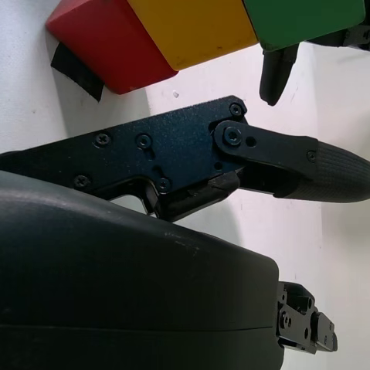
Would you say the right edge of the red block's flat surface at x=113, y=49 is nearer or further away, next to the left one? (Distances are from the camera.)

Nearer

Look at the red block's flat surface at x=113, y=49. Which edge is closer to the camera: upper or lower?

Upper

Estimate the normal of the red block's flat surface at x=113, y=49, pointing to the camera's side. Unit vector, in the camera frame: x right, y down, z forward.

x=-0.21, y=0.83, z=-0.52

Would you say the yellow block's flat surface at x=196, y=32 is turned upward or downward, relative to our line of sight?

Down

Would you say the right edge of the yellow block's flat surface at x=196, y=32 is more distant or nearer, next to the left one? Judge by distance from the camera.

Nearer

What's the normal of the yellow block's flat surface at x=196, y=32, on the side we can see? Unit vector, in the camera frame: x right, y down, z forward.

x=-0.24, y=0.80, z=-0.54

